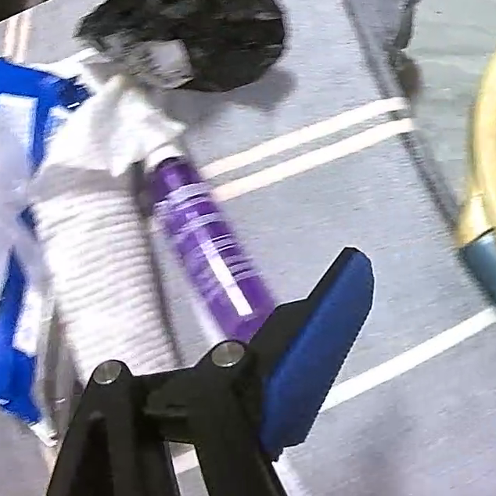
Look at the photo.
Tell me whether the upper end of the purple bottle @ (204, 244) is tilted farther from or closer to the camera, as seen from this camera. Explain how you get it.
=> Ends: upper (159, 151); lower (259, 332)
Axis, lower to upper (right, down, forward): x=-0.51, y=-0.79, z=0.35
Result: Farther.
